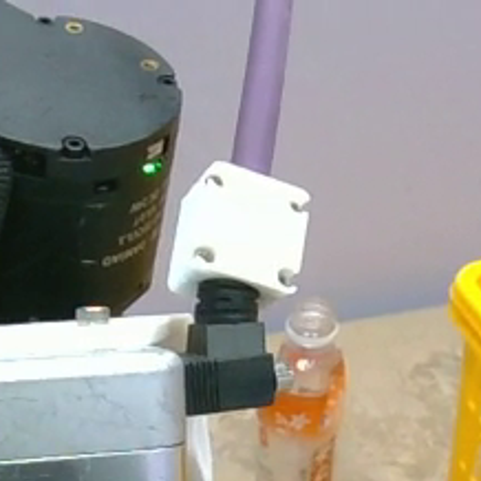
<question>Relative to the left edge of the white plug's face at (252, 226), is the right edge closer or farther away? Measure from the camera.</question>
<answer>farther away</answer>
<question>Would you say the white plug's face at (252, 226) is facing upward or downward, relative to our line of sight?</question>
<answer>up</answer>
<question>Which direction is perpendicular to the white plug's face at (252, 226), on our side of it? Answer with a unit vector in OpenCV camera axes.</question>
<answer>(0.29, -0.35, -0.89)</answer>
